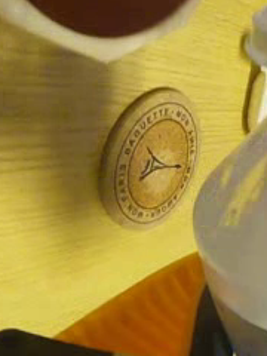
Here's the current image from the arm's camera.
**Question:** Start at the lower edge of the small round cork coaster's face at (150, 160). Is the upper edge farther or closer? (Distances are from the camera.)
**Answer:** closer

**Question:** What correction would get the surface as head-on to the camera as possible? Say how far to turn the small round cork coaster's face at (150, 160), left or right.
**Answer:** turn it left by 53 degrees

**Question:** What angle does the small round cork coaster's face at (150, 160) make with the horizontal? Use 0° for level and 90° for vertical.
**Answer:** 1 degree

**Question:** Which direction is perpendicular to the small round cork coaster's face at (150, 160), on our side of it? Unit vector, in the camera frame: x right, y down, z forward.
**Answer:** (0.76, 0.24, -0.61)

